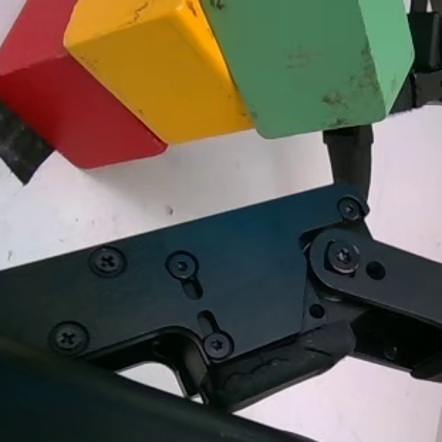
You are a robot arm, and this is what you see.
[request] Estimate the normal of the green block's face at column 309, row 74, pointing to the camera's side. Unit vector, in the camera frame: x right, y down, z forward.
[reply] x=-0.23, y=0.71, z=-0.66
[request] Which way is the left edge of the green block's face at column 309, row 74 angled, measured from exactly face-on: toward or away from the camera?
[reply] Away
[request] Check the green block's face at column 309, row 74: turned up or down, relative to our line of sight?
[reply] Down
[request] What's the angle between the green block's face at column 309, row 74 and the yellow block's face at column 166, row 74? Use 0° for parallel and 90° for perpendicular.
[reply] 14 degrees
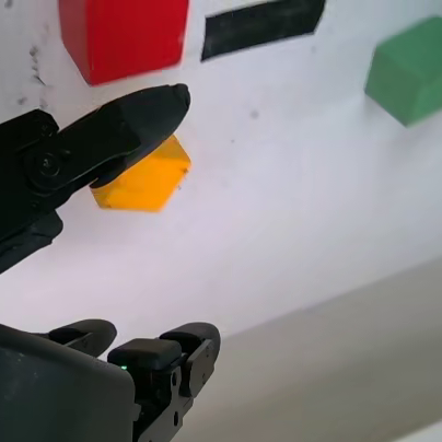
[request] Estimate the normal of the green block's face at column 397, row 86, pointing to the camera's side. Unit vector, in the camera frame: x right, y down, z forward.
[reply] x=-0.86, y=0.47, z=-0.19
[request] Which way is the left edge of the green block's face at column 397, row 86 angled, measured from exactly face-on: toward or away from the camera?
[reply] Away
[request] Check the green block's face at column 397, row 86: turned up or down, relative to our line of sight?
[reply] Down
